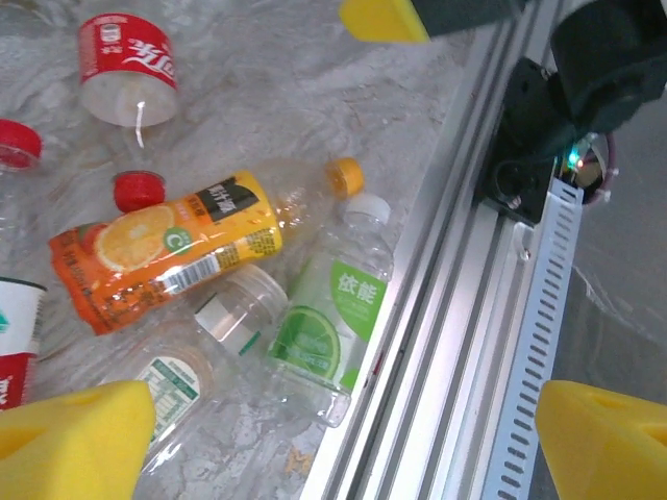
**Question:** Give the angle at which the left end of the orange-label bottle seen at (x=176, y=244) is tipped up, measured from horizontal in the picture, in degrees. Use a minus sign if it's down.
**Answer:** -24

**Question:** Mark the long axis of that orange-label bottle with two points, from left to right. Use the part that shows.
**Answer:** (x=67, y=293) and (x=270, y=203)

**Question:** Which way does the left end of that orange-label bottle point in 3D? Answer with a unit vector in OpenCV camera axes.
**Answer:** x=-0.81, y=0.43, z=-0.40

